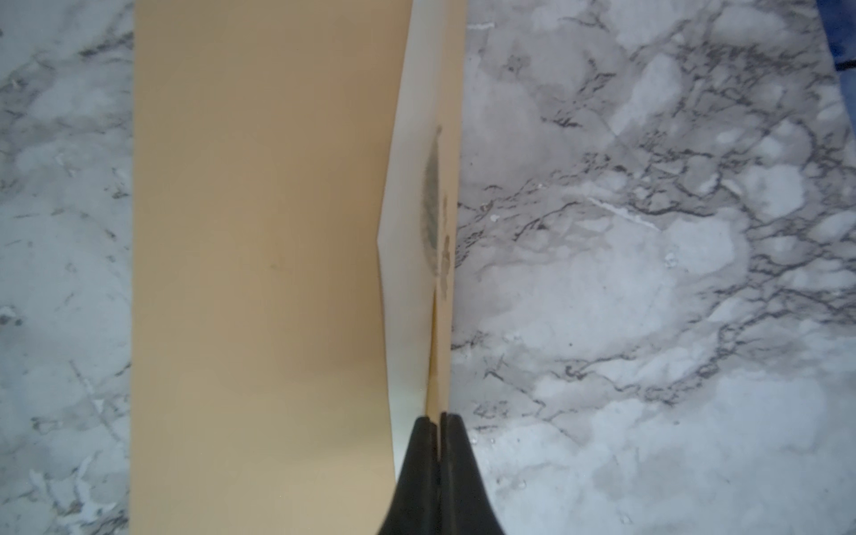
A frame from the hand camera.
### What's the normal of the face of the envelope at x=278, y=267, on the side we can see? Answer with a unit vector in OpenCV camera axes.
(0.10, 0.04, -0.99)

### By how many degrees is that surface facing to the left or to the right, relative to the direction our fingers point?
7° to the right

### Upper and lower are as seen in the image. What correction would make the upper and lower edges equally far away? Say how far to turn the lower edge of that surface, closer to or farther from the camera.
Turn it 2° closer to the camera

